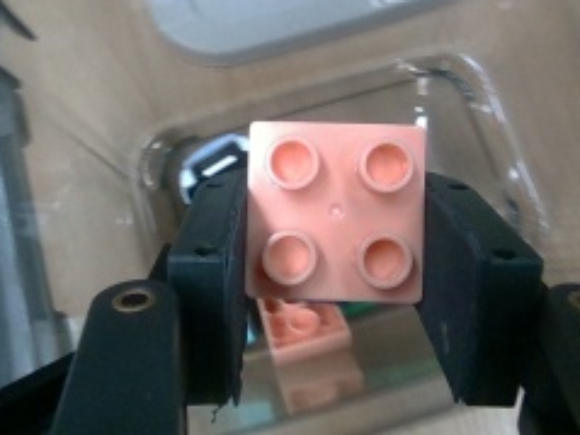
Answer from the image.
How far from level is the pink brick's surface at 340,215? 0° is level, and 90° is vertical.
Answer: 10 degrees.
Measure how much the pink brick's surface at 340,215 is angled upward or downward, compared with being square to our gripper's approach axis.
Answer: 20 degrees up.
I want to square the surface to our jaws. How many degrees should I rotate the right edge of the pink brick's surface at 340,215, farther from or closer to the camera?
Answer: Turn it 3 degrees farther from the camera.
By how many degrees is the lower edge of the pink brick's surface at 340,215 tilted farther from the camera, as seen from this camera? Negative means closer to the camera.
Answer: 0
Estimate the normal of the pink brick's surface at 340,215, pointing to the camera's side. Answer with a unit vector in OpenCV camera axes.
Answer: [-0.03, 0.01, -1.00]
